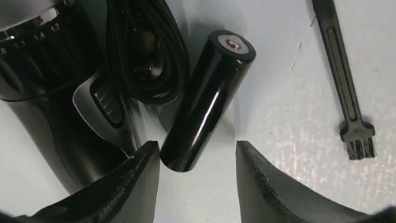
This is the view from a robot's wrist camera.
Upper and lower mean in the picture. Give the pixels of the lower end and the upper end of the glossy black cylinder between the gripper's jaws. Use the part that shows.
(x=171, y=170) and (x=238, y=34)
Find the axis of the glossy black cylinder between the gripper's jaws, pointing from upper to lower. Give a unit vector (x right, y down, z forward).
(-0.36, 0.74, 0.57)
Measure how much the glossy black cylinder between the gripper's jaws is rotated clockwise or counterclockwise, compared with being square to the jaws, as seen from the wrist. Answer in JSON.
{"direction": "clockwise", "degrees": 22}
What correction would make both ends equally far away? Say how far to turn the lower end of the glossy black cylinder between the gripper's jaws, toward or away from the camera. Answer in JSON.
{"turn": "toward", "degrees": 34}
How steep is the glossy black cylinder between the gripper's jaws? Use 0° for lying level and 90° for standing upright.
5 degrees
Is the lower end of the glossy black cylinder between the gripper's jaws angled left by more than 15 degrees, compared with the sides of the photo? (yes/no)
yes
